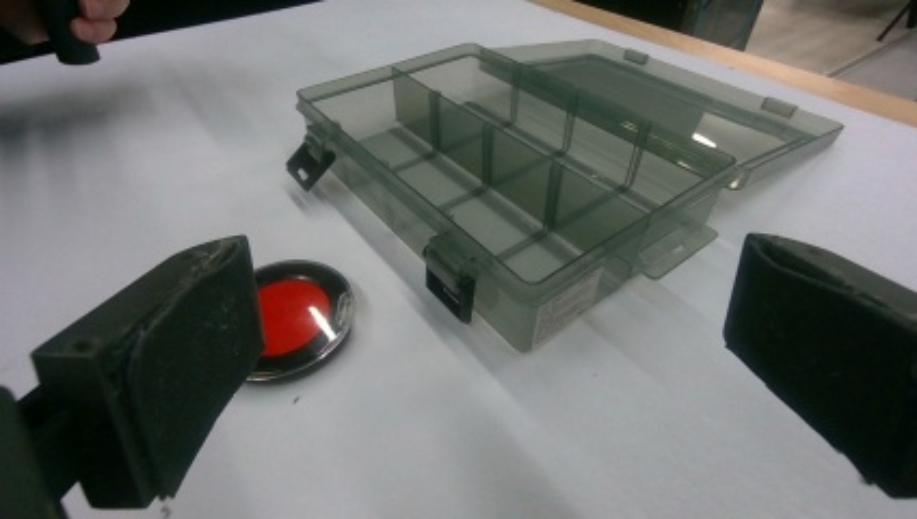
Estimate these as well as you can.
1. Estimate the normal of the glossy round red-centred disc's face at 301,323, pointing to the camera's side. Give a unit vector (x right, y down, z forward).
(-0.03, -0.70, -0.71)
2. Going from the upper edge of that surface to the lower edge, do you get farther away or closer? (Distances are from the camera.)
closer
